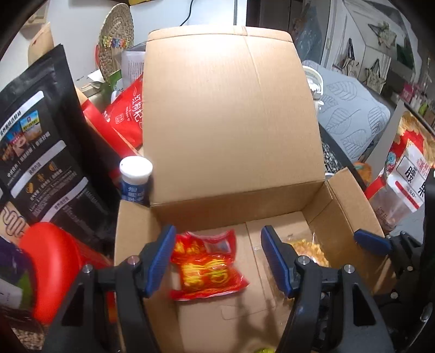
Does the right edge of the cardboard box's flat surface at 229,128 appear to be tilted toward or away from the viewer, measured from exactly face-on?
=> away from the viewer
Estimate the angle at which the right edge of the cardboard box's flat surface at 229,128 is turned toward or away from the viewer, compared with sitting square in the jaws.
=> away from the viewer by 7 degrees
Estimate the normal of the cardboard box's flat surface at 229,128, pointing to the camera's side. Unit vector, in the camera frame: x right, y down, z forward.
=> x=0.14, y=0.03, z=-0.99
